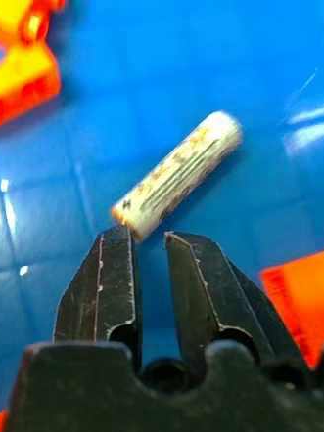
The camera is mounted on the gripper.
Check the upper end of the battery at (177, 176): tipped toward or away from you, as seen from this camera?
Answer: Away.
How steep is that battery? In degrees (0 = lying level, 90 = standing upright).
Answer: 1 degree.
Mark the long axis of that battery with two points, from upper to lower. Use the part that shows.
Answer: (234, 118) and (123, 229)
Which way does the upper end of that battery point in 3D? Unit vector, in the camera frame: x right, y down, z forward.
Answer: x=0.67, y=-0.69, z=0.28
